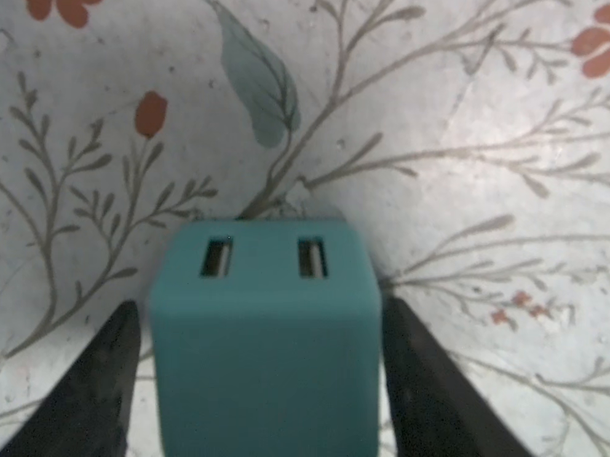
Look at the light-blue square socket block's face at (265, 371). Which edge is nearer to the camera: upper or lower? upper
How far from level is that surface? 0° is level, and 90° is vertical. 6 deg
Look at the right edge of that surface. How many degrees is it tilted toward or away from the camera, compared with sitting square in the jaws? 4 deg toward
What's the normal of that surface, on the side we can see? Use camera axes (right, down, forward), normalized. x=0.04, y=0.47, z=-0.88
